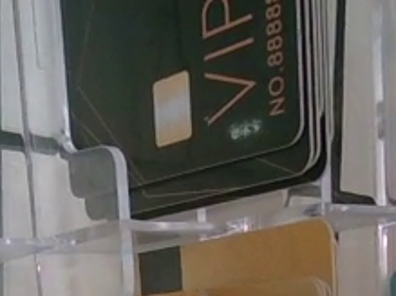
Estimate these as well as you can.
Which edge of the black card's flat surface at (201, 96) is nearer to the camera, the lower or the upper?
lower
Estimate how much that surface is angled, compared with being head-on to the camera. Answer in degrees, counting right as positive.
-39
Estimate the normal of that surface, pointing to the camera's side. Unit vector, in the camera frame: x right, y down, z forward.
x=-0.63, y=-0.09, z=-0.77
